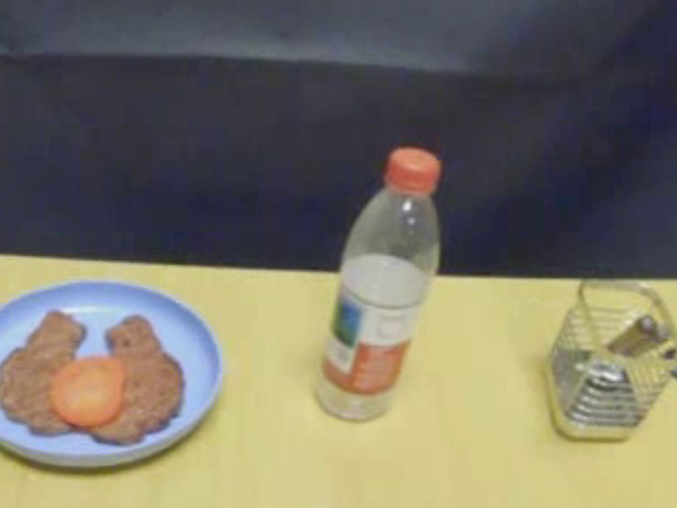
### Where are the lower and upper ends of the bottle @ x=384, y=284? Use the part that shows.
x=346, y=418 and x=416, y=148

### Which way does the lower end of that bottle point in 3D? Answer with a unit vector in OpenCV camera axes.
x=-0.16, y=0.89, z=0.43

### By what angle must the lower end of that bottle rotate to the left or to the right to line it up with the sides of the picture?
turn it right by 14 degrees

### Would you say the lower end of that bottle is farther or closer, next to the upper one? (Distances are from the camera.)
farther

